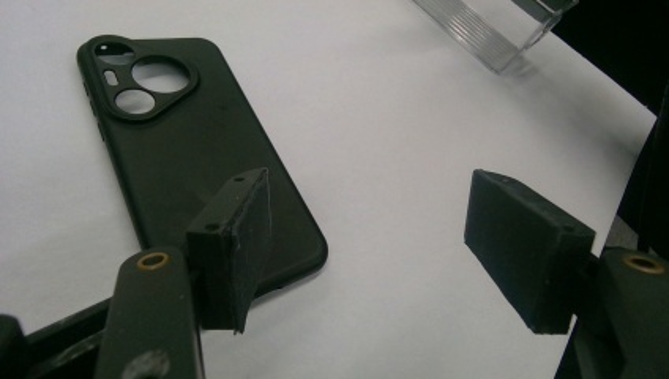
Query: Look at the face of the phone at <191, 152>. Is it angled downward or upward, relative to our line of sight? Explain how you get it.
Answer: Normal (right, down, forward): (0.35, -0.51, -0.79)
Result: Up
